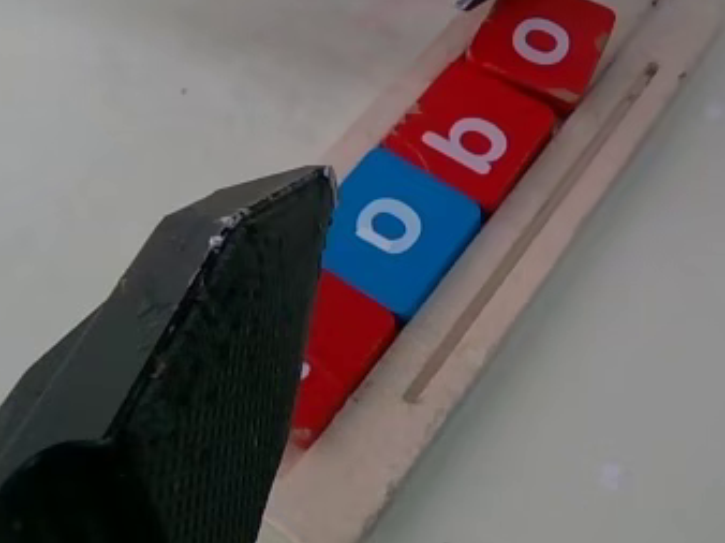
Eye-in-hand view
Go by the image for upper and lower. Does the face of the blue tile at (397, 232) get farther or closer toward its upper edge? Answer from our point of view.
farther

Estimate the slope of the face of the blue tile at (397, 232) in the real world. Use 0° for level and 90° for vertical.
2°

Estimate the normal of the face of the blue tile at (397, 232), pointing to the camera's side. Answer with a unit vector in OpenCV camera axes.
(-0.08, -0.38, -0.92)

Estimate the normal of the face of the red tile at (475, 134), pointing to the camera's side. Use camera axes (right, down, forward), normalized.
(-0.10, -0.36, -0.93)

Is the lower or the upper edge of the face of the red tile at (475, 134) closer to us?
the lower edge

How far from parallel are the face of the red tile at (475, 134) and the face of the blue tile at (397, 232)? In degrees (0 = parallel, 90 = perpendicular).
1°

